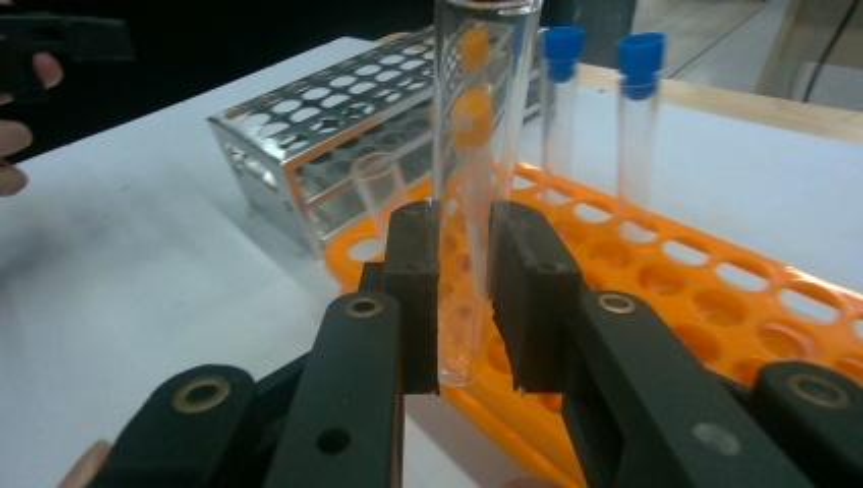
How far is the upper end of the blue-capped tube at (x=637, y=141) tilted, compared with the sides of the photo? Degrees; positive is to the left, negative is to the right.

-4

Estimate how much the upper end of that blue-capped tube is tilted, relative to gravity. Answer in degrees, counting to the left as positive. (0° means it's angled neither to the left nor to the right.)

7

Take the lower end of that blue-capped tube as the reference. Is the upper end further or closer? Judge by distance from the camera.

closer

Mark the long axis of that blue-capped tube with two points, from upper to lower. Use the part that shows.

(x=644, y=32) and (x=630, y=240)

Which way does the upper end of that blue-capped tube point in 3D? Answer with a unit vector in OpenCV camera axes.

x=-0.23, y=-0.74, z=-0.63

